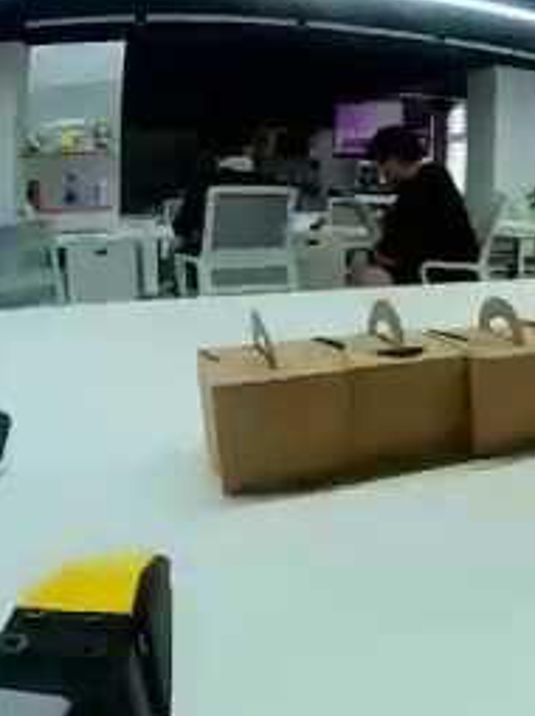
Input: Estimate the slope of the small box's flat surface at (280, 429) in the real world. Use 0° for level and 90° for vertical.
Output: 89 degrees
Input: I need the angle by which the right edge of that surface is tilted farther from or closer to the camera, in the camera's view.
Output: farther from the camera by 14 degrees
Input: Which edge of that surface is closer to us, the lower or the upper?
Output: the upper edge
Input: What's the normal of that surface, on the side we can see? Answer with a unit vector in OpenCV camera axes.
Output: x=0.20, y=0.26, z=-0.94
